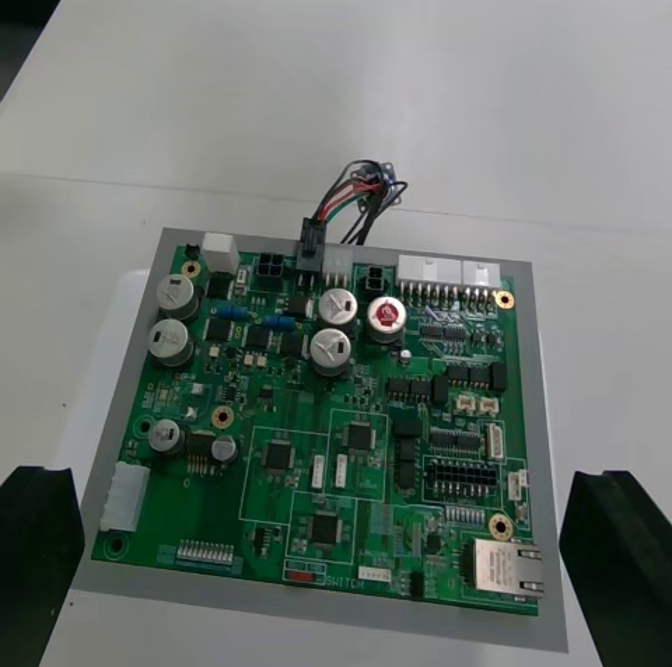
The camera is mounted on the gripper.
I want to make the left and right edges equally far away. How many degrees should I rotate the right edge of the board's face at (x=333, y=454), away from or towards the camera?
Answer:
0 degrees.
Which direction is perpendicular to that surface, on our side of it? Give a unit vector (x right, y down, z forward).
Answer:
[0.01, -0.31, -0.95]
